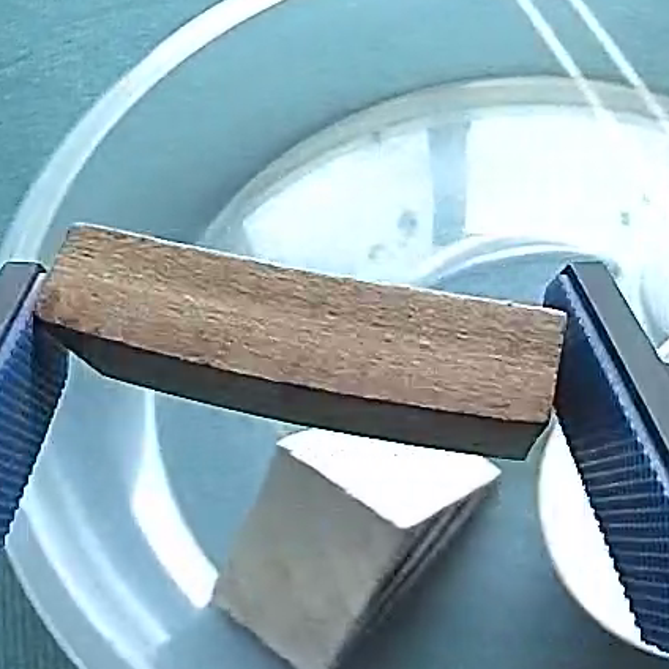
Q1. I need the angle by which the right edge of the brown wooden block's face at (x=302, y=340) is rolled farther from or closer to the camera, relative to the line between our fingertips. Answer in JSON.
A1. {"direction": "closer", "degrees": 5}

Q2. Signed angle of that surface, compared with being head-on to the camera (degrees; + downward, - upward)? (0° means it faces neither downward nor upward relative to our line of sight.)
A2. -22

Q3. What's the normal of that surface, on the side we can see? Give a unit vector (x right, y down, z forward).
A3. [-0.07, -0.38, -0.92]

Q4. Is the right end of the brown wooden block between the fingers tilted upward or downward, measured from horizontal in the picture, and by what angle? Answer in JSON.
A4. {"direction": "down", "degrees": 12}

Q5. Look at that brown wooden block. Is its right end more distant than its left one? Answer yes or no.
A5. No.

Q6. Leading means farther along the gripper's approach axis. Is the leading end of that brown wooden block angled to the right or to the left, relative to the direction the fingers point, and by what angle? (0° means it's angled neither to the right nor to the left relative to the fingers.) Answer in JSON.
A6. {"direction": "left", "degrees": 75}

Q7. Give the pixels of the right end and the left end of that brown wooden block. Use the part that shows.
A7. (x=554, y=393) and (x=41, y=284)

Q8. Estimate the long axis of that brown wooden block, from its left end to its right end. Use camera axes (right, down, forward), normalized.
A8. [0.97, 0.20, -0.15]

